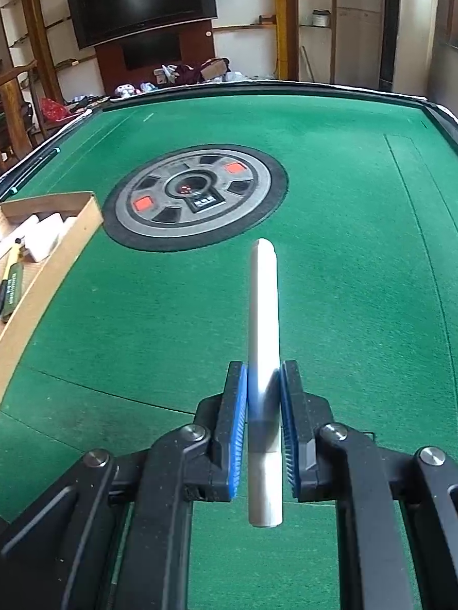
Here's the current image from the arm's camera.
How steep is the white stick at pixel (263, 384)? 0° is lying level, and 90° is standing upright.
8°
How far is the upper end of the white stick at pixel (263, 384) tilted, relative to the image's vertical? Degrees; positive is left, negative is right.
0
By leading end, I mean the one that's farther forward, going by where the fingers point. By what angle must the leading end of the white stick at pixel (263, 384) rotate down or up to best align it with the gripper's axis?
Turn it down by 44°
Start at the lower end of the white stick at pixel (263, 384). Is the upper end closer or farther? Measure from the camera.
Farther
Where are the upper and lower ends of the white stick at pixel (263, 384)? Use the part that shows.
(262, 239) and (263, 526)
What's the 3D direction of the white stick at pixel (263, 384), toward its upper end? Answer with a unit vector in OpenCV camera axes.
(0.05, -0.88, 0.47)
